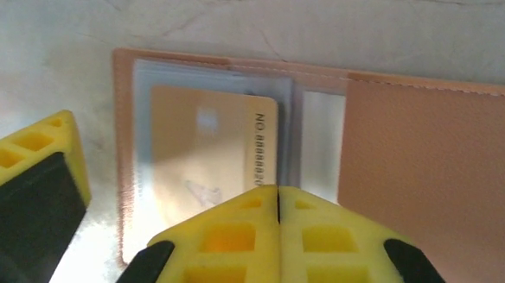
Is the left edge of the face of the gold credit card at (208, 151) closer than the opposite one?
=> no
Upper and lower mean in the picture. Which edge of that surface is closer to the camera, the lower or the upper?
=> upper
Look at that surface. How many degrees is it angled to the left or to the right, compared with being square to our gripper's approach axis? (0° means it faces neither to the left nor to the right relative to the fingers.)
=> 26° left
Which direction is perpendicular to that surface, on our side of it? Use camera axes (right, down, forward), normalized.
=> [-0.48, 0.27, -0.83]
